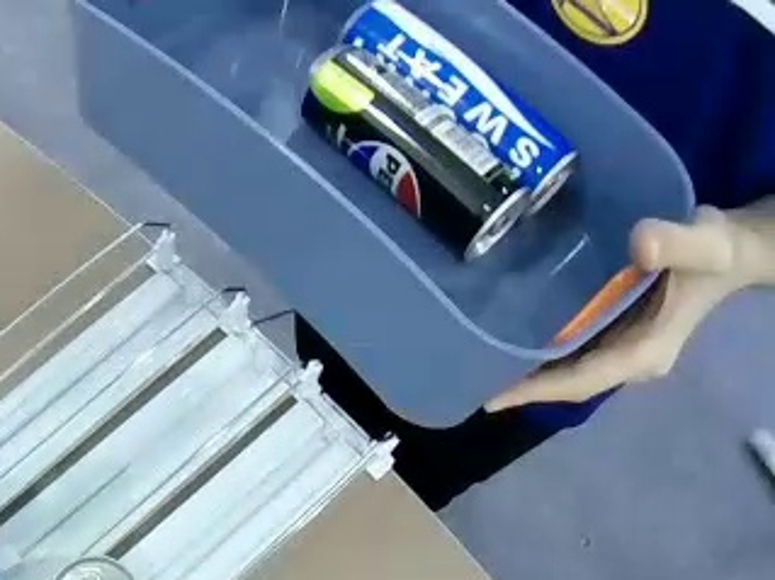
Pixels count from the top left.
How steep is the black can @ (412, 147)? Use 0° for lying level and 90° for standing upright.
0 degrees

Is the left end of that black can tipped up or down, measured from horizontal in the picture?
up

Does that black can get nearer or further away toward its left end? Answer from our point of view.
further away

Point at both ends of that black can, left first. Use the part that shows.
(312, 69) and (508, 232)

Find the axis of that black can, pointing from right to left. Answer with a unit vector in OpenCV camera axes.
[-0.72, -0.67, 0.20]

